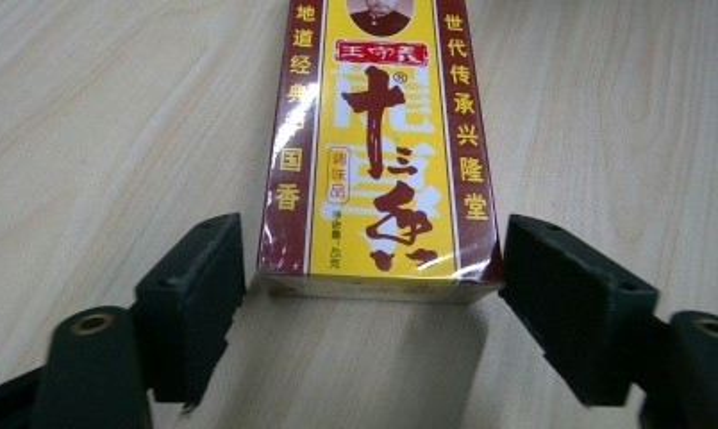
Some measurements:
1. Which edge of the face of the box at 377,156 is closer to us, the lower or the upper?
The lower edge
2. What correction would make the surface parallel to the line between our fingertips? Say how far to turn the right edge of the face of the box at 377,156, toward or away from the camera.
Turn it 2° toward the camera
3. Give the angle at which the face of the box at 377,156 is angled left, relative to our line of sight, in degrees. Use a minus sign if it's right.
-8
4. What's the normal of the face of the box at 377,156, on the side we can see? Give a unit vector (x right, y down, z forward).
x=0.07, y=-0.38, z=-0.92
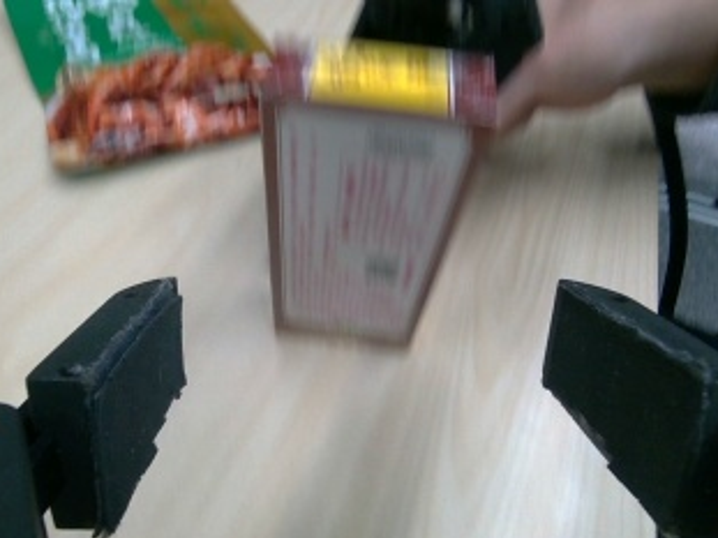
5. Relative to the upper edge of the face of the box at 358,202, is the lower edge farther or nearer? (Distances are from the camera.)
Farther
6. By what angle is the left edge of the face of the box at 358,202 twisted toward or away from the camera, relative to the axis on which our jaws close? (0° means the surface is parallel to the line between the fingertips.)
7° away from the camera
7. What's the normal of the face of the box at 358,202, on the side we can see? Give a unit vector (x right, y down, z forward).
x=-0.07, y=0.76, z=-0.65
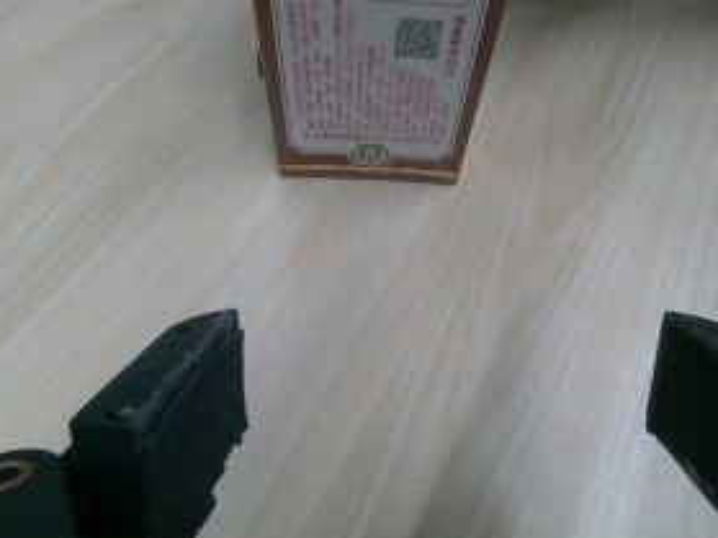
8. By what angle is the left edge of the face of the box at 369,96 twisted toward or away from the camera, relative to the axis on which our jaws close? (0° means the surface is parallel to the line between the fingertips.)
0°
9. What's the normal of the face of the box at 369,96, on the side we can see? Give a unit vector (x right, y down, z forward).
x=-0.04, y=0.81, z=-0.59
